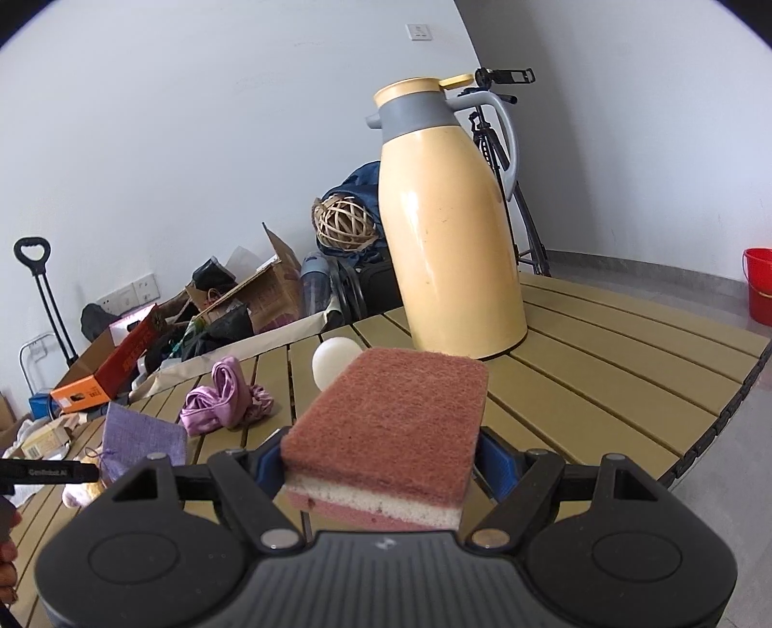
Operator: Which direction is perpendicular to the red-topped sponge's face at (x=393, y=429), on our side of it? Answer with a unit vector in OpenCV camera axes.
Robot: [0.00, -0.90, -0.44]
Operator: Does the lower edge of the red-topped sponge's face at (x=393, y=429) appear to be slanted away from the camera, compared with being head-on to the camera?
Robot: no
